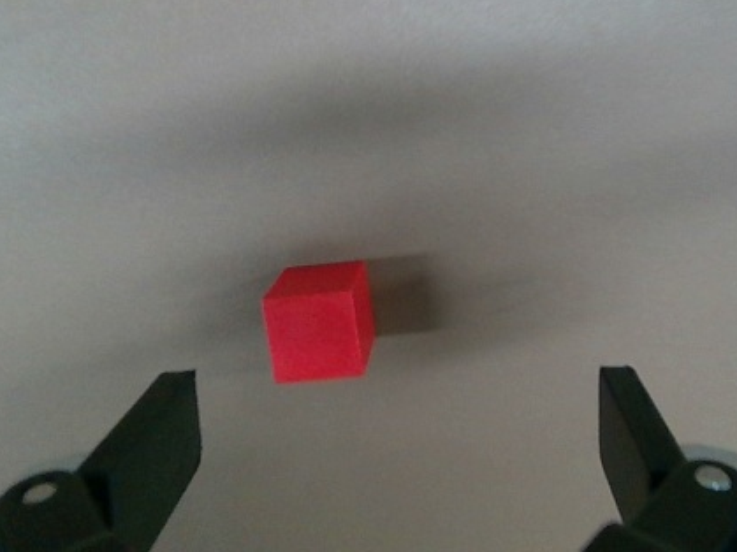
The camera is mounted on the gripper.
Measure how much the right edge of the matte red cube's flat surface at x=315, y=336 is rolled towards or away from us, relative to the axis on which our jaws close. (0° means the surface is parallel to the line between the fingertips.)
3 degrees towards
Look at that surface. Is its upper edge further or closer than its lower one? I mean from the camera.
closer
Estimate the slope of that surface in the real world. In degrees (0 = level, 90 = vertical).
7 degrees
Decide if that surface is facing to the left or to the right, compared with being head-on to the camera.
left
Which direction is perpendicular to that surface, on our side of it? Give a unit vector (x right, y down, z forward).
(-0.15, 0.23, -0.96)
